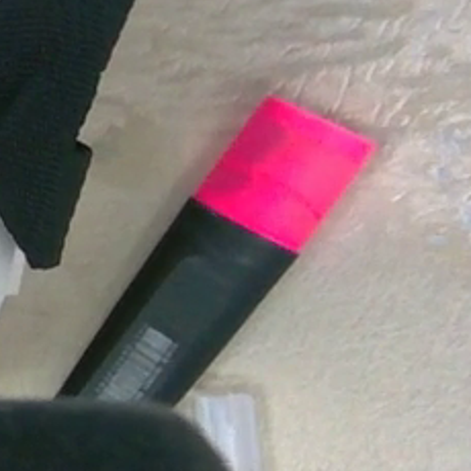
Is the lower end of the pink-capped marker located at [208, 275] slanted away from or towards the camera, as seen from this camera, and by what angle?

Away by 7°.

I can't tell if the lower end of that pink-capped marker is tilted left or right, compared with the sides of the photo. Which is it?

Left.

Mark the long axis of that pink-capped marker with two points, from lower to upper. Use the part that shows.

[98, 420] and [327, 118]

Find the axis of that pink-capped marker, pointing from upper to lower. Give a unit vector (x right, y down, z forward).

(-0.54, 0.84, 0.07)

